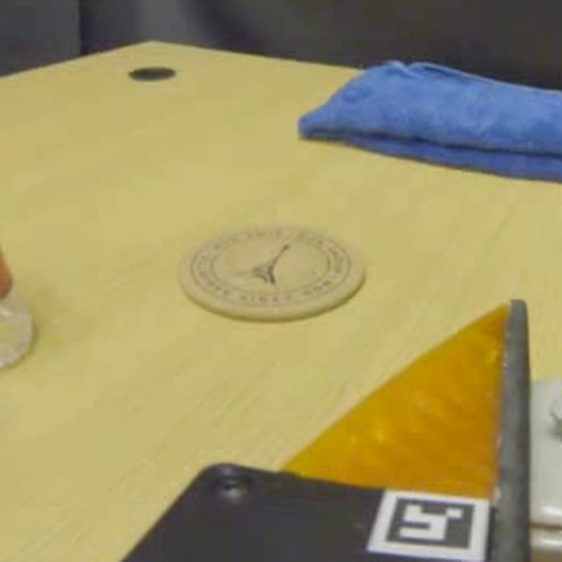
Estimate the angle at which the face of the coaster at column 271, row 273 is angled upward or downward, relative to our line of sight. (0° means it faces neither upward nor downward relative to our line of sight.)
59 deg up
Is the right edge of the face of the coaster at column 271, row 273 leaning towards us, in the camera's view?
yes
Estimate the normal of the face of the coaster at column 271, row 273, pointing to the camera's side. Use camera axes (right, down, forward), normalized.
x=-0.11, y=-0.84, z=-0.53
